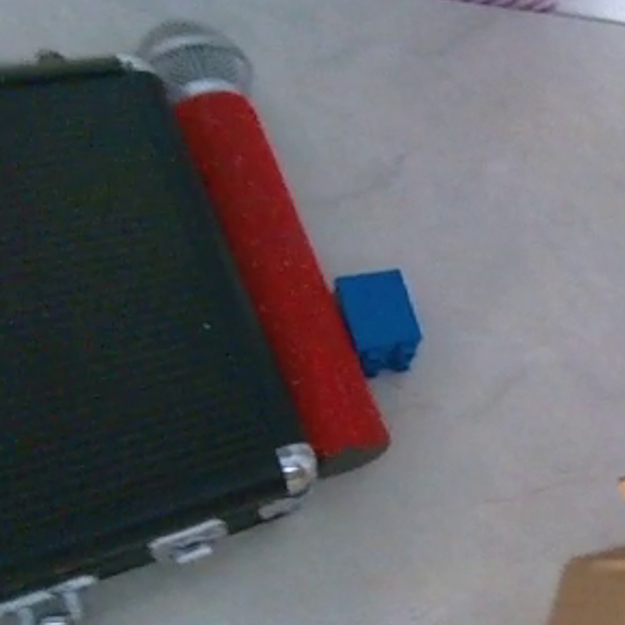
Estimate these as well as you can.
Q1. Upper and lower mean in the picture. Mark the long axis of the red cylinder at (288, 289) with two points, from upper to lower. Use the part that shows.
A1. (208, 92) and (360, 465)

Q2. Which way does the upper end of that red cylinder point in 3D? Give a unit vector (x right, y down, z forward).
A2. [-0.33, -0.87, 0.37]

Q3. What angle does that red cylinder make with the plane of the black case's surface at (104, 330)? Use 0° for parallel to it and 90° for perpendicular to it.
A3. 1 degree.

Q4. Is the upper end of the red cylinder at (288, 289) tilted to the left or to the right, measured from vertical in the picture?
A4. Left.

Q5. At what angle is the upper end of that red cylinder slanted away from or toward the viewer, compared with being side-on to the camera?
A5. Away by 25 degrees.

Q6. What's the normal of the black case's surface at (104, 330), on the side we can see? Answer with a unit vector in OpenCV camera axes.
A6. [0.08, -0.44, -0.90]

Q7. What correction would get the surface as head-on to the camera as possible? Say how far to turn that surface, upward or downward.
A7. Turn it down by 25 degrees.

